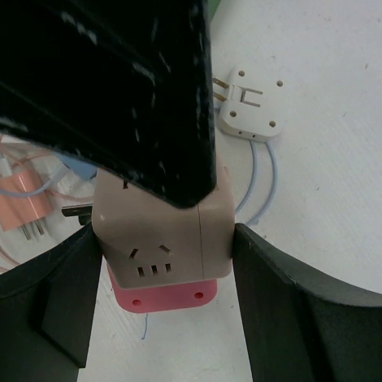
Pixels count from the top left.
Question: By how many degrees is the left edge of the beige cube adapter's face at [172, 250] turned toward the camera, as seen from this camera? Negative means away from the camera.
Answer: 6

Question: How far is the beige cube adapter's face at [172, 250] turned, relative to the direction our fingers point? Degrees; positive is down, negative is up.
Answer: -9

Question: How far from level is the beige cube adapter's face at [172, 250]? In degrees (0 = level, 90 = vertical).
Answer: 48 degrees

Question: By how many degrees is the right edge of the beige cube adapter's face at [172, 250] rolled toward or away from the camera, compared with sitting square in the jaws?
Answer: 4 degrees away from the camera

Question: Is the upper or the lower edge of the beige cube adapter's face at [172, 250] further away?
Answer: the lower edge

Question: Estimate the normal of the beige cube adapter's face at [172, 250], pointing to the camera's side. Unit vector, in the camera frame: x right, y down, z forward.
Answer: x=0.11, y=0.66, z=-0.75

